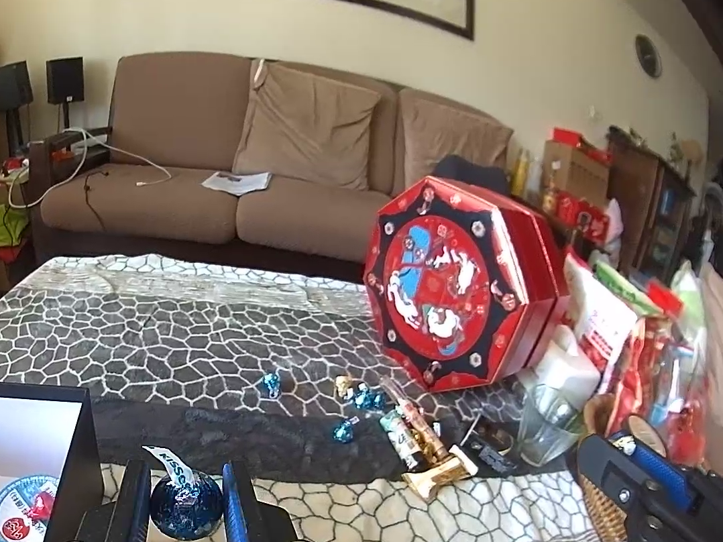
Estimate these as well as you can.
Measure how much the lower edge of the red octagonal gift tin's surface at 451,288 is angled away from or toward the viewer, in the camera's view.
Away from the viewer by 5°.

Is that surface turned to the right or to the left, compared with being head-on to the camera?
To the left.

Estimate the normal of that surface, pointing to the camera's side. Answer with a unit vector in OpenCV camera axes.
[-0.74, 0.07, -0.67]

